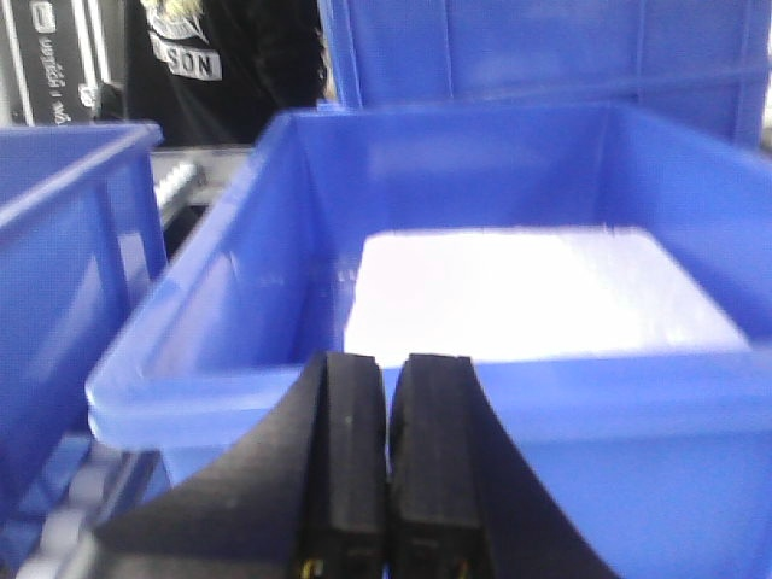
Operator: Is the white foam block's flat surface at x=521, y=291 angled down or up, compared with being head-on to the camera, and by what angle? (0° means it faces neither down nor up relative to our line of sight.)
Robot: 64° up
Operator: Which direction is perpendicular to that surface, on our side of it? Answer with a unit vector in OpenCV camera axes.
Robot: (-0.03, -0.90, -0.44)
